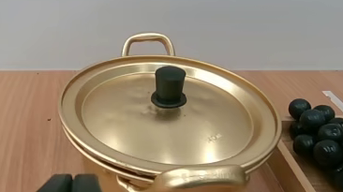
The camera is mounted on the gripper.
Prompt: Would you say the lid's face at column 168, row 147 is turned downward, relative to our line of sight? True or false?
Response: False

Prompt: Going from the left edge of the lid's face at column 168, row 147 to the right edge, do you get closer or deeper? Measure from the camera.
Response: Deeper

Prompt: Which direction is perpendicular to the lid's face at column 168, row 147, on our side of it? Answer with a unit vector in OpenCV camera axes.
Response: (0.12, -0.86, -0.50)

